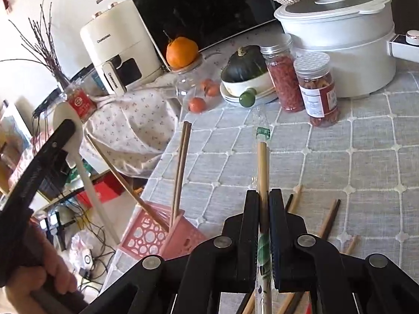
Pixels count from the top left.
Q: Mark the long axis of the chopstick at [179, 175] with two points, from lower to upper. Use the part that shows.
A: [173, 228] and [188, 121]
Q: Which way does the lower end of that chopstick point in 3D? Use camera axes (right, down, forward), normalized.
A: (-0.20, 0.89, 0.41)
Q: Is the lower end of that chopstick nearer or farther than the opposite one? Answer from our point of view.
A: Farther.
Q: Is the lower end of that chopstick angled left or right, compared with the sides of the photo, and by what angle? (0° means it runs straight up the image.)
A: 8 degrees left.
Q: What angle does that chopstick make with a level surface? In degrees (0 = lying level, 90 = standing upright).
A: 46 degrees.
